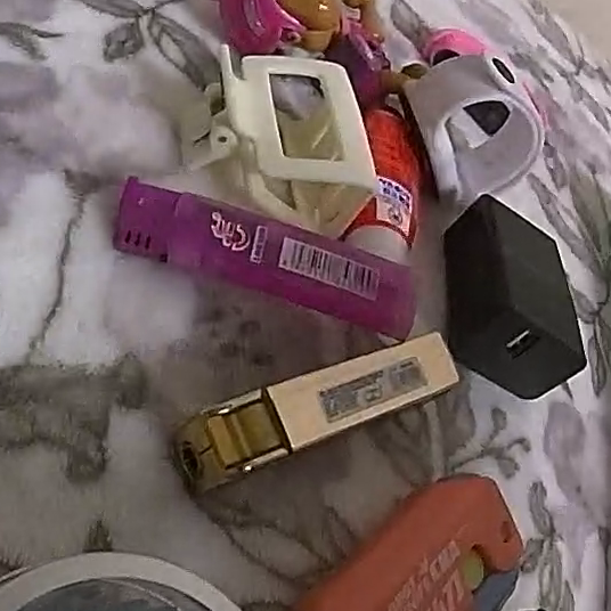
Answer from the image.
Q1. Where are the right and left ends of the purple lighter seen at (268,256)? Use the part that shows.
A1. (416,311) and (117,210)

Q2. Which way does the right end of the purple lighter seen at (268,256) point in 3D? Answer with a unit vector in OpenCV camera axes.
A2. x=0.93, y=0.31, z=0.18

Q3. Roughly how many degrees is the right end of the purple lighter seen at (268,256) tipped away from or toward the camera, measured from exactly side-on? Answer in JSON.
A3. {"direction": "away", "degrees": 7}

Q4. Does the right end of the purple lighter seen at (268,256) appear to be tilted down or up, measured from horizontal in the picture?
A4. Down

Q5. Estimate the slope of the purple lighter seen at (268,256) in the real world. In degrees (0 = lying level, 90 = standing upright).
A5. 12 deg

